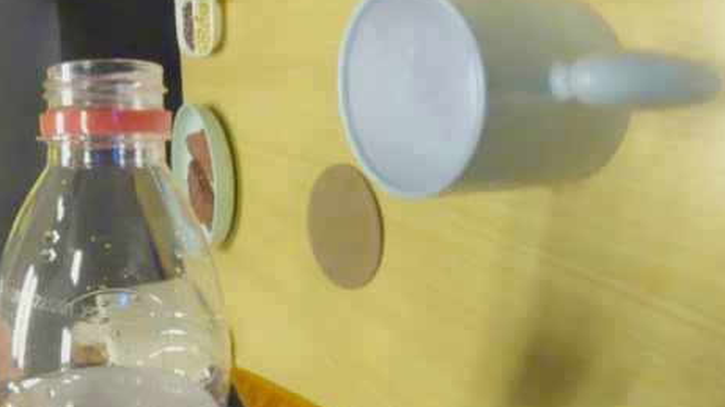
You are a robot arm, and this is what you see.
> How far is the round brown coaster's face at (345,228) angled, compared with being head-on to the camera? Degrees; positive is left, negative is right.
64
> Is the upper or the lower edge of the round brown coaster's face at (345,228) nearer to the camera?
upper
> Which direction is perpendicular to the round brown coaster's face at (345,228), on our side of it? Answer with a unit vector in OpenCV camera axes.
(-0.88, 0.09, -0.47)
